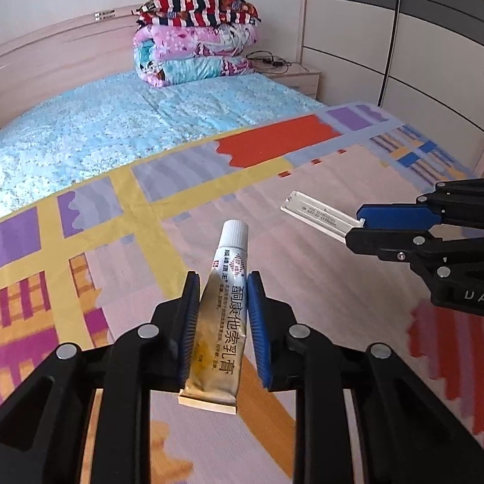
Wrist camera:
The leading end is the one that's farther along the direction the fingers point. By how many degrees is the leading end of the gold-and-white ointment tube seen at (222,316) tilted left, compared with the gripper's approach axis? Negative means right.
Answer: -9
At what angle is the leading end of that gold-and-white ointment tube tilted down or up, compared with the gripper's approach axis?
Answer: up by 29°
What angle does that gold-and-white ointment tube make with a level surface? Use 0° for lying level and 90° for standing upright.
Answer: 3°
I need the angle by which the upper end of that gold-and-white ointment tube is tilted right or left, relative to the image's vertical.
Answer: right by 9°
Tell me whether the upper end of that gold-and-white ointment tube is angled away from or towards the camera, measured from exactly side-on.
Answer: away from the camera
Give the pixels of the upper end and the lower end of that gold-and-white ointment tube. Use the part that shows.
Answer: (236,219) and (207,410)
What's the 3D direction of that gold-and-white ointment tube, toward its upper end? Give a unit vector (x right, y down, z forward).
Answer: x=0.09, y=-0.76, z=0.64
